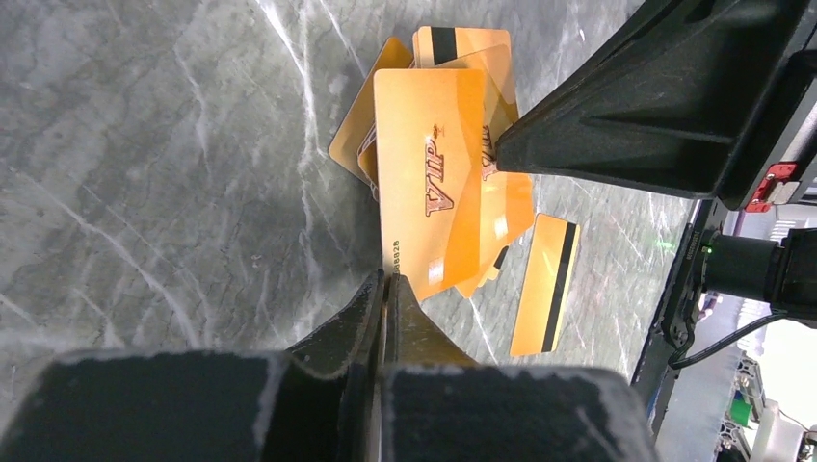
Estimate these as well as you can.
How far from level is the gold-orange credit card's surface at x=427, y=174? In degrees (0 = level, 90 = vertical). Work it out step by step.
Normal (right, down, forward): (0.61, 0.18, -0.77)
Up: (0.65, 0.14, -0.75)
Result: 4°.

